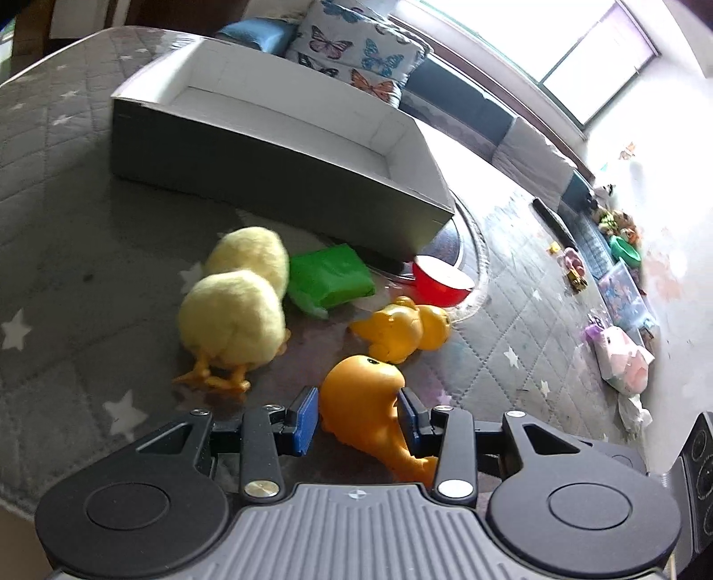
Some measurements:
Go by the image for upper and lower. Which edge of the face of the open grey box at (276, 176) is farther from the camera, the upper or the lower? the lower edge
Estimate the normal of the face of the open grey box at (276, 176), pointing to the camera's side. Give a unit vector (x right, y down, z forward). (0.04, 0.83, -0.55)
